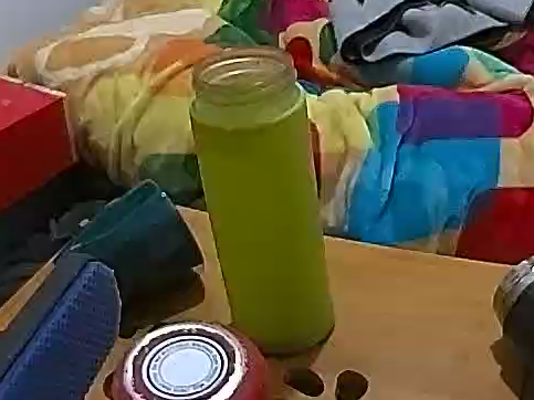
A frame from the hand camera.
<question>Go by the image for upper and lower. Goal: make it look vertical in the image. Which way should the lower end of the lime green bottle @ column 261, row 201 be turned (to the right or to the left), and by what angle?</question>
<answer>Turn it to the left by 11 degrees</answer>
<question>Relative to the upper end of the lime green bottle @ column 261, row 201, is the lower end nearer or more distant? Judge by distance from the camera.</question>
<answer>More distant</answer>
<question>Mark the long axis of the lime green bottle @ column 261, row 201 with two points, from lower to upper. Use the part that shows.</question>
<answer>column 292, row 352 and column 236, row 49</answer>
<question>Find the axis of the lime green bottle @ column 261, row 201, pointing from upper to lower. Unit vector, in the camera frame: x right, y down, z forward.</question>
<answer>[0.15, 0.84, 0.53]</answer>
